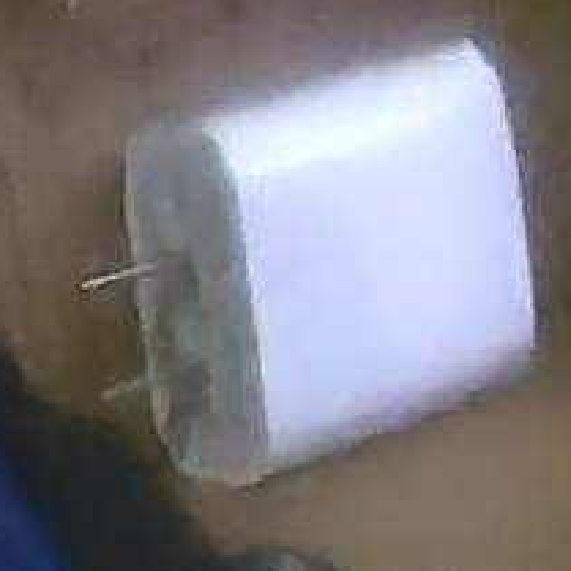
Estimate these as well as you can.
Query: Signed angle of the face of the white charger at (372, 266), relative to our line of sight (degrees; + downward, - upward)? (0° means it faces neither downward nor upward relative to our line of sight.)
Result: 2
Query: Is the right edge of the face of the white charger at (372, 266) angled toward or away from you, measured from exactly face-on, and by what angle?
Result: away by 36 degrees
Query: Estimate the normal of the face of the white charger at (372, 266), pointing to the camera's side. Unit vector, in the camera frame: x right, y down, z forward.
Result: [0.54, 0.04, -0.84]
